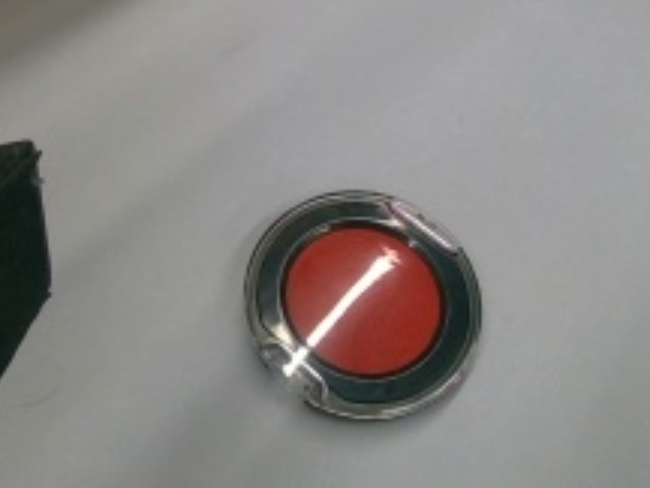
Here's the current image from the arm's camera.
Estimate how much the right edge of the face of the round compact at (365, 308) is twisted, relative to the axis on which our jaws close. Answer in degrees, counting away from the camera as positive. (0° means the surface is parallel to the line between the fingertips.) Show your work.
Normal (right, down, forward): x=0.06, y=-0.44, z=-0.89
Line between the fingertips: x=1.00, y=-0.01, z=0.06
Result: 1
